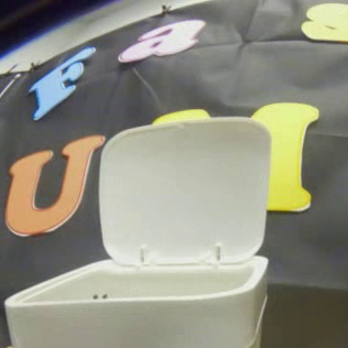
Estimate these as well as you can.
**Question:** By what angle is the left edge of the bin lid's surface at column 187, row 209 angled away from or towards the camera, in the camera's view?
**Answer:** away by 16 degrees

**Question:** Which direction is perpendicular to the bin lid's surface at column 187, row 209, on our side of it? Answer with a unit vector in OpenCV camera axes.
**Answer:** [-0.32, -0.09, -0.94]

